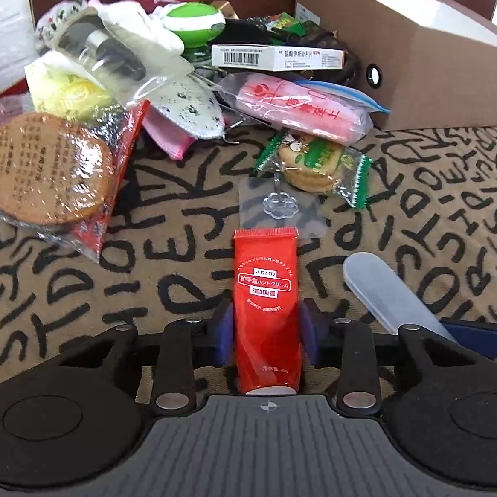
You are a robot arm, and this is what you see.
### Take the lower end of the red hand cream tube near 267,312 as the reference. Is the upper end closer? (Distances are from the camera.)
No.

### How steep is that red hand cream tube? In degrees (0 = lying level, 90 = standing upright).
4°.

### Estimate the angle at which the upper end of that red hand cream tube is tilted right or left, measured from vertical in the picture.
3° left.

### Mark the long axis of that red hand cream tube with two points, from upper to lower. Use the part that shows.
263,228 and 271,395

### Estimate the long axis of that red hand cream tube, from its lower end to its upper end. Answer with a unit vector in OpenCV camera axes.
x=-0.01, y=-0.86, z=0.50

